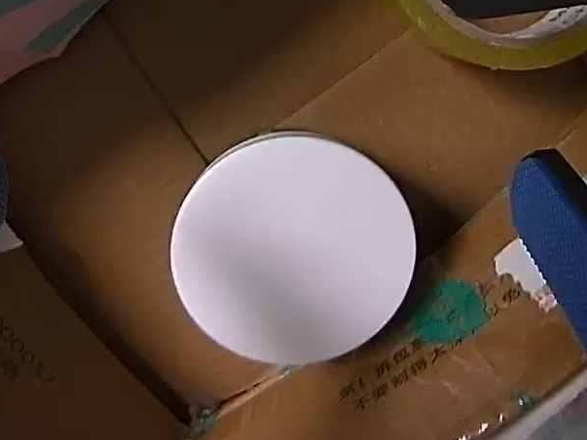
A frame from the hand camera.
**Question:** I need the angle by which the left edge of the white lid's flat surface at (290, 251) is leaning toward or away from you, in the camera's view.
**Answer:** 1° toward

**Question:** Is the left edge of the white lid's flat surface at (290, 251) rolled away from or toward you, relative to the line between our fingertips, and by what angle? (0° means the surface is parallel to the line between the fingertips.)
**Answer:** 2° away

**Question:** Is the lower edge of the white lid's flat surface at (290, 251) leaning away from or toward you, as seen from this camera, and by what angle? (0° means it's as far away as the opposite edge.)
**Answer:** 15° away

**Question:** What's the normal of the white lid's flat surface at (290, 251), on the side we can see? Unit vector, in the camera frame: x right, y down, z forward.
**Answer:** [0.03, 0.21, -0.98]

